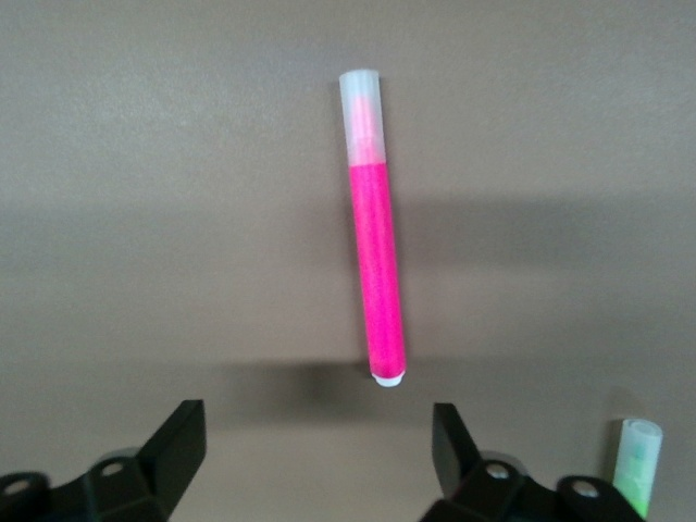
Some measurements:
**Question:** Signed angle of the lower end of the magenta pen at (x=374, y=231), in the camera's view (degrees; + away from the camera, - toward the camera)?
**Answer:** 7

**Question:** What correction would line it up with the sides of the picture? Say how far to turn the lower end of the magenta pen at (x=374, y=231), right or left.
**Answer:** turn it left by 6°

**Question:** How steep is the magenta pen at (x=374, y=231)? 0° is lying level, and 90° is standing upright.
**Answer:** 2°

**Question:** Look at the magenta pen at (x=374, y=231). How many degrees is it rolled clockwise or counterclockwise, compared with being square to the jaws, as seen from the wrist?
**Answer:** counterclockwise by 6°

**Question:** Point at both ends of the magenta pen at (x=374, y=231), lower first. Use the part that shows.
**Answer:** (x=390, y=386) and (x=357, y=69)

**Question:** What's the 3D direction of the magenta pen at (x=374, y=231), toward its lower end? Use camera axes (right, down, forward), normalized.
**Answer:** x=0.11, y=0.98, z=0.17

